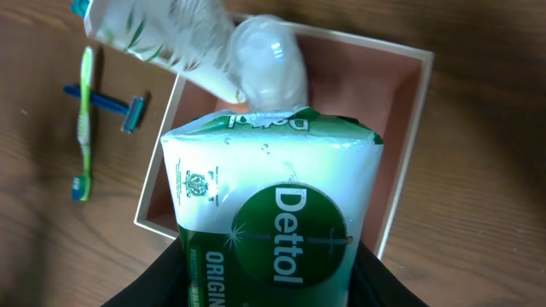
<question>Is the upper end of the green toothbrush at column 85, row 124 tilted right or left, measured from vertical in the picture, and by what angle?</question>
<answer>0 degrees</answer>
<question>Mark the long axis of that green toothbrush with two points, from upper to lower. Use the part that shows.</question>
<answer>column 85, row 46 and column 85, row 200</answer>
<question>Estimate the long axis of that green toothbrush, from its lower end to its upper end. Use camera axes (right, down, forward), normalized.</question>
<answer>[0.01, -1.00, -0.02]</answer>
